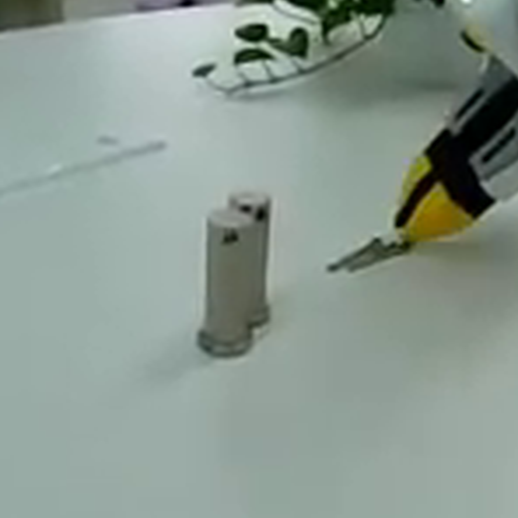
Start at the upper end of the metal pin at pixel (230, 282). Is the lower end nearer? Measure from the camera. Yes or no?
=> No.
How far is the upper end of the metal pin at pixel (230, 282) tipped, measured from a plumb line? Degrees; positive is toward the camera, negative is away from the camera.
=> -3
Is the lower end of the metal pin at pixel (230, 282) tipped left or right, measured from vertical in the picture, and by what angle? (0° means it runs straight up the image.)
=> Left by 4 deg.
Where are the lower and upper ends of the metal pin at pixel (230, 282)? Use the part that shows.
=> (225, 356) and (236, 208)
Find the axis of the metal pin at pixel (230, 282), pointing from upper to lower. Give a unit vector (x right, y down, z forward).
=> x=-0.08, y=0.91, z=0.41
